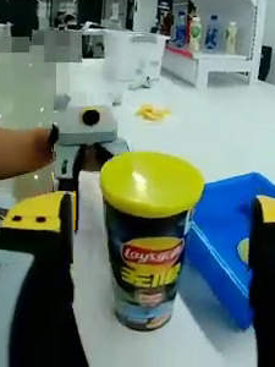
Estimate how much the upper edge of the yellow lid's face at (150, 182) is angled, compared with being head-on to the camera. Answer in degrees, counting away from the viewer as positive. 49
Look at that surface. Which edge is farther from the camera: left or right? the right edge
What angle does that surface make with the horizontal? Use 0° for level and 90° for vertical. 5°
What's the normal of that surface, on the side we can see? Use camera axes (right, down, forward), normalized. x=0.08, y=-0.75, z=-0.65
